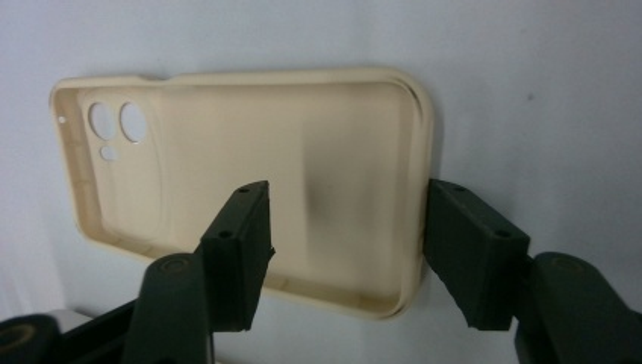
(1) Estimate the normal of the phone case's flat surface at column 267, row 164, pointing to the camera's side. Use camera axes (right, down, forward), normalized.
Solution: [-0.40, 0.24, -0.88]
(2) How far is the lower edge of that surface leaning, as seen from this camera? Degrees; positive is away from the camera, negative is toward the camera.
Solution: 13
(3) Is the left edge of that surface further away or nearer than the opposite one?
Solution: Further away
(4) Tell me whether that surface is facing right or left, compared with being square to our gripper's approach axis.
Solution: Left
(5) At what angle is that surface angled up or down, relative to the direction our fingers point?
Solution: 2 deg up
